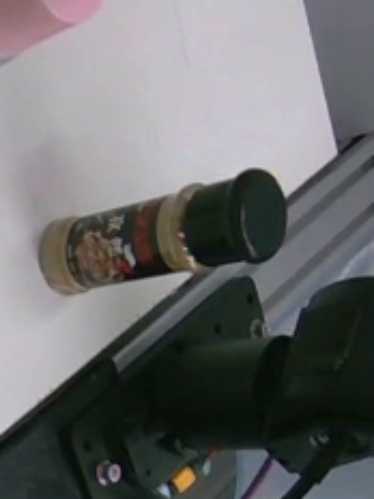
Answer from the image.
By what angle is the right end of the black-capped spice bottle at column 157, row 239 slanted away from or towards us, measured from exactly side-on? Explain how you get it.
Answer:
Ends: right column 286, row 211; left column 41, row 264
Axis, left to right (right, down, forward): x=0.86, y=-0.13, z=-0.49
Result: Towards us by 31°
